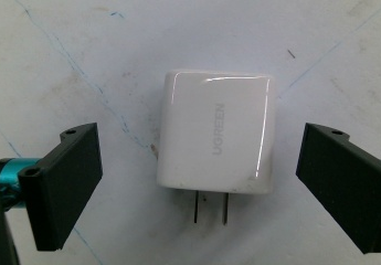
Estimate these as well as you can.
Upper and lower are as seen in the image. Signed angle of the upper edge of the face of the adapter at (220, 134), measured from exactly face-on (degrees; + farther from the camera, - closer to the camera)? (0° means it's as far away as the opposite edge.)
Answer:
5
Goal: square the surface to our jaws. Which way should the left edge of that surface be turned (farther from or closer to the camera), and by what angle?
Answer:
Turn it closer to the camera by 4 degrees
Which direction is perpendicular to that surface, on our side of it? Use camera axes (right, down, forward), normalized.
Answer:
x=-0.01, y=-0.09, z=-1.00
